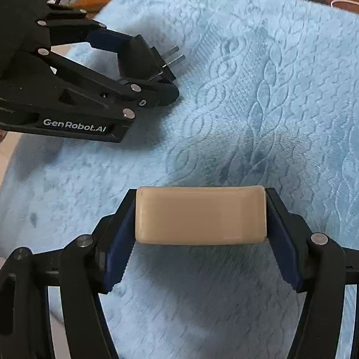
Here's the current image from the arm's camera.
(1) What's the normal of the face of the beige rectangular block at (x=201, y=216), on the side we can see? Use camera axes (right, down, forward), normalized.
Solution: x=-0.10, y=-0.09, z=-0.99
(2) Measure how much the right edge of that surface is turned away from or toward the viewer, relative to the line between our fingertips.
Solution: 0°
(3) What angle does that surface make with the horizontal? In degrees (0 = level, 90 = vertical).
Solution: 16°
